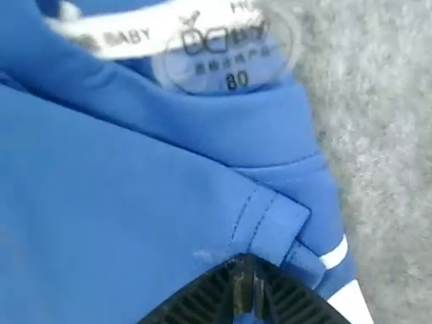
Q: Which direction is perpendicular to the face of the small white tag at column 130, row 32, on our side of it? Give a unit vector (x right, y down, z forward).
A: x=-0.09, y=0.36, z=-0.93
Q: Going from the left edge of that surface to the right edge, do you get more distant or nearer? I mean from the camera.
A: Nearer
